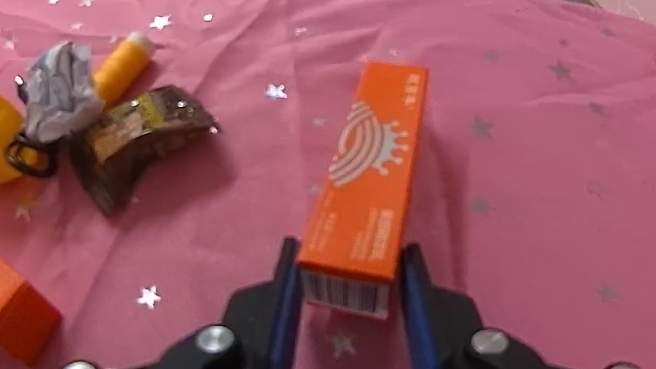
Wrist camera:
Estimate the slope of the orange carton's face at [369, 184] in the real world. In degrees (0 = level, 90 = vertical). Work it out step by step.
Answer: Normal (right, down, forward): x=-0.05, y=-0.65, z=-0.76
Up: x=-0.03, y=-0.60, z=-0.80
Result: 4°
